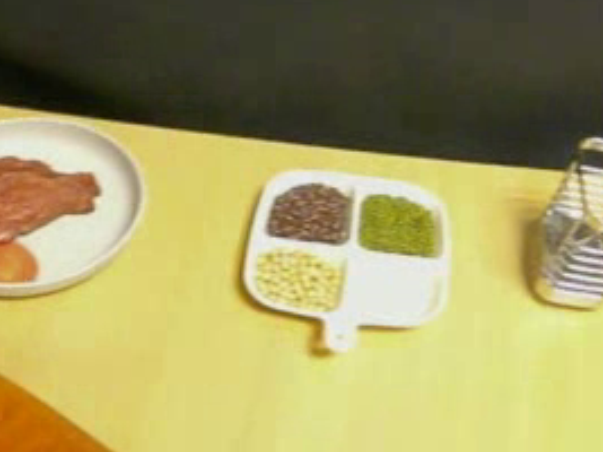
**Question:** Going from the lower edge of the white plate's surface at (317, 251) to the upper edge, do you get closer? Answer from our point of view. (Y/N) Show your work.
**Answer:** Normal (right, down, forward): x=0.15, y=-0.67, z=-0.72
Result: N

